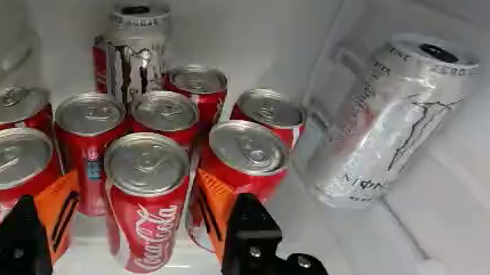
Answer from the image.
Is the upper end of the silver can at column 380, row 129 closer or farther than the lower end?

closer

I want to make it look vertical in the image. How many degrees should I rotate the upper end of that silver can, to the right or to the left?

turn it 33 degrees to the left

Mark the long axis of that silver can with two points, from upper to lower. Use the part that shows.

column 437, row 38 and column 330, row 204

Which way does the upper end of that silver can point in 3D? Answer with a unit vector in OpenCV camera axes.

(0.23, -0.79, -0.57)

